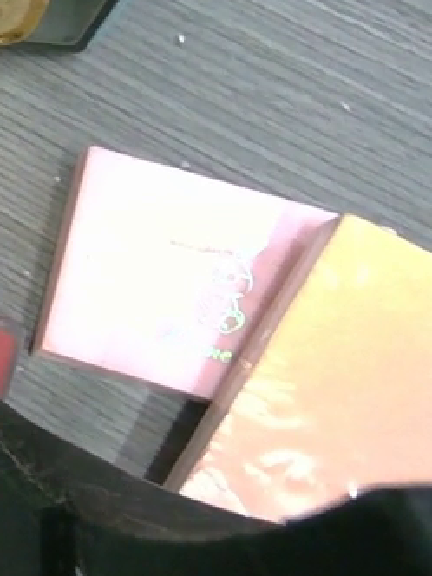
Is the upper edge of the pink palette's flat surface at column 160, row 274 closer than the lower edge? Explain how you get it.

Normal (right, down, forward): [0.44, -0.21, -0.87]
Result: nope

